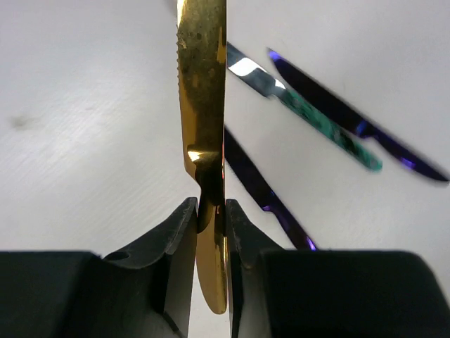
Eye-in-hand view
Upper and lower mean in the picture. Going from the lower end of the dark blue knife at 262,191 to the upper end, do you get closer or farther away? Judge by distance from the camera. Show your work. Ends: upper 217,133; lower 310,252
Axis, lower to upper (right, down, forward): x=-0.61, y=-0.76, z=-0.24
Result: closer
